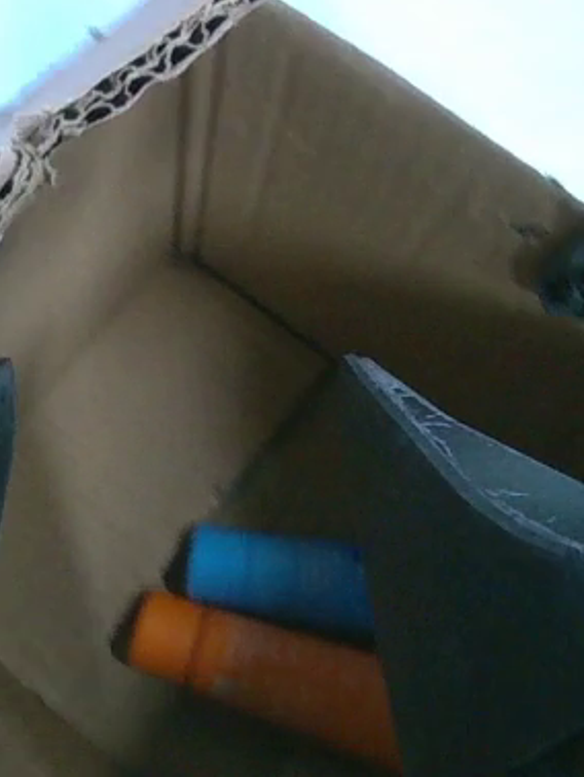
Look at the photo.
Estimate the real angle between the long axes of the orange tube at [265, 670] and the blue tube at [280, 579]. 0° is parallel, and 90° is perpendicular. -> 7 deg
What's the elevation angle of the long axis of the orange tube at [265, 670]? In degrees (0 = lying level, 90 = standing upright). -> 4 deg
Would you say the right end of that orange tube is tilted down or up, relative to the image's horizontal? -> Down
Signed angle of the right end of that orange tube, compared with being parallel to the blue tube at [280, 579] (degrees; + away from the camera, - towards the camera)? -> -1
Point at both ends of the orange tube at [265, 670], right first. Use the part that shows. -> [407, 721] and [133, 622]
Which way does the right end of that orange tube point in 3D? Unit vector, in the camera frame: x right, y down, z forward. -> [0.96, 0.28, -0.01]
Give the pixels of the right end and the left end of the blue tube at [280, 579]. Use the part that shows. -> [378, 600] and [186, 558]
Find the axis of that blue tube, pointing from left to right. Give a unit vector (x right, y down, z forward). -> [0.98, 0.18, 0.04]
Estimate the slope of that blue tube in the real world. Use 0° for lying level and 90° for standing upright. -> 3 deg
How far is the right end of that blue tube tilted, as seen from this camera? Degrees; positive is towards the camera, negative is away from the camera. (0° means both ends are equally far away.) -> -4
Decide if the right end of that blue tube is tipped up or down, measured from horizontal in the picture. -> Down
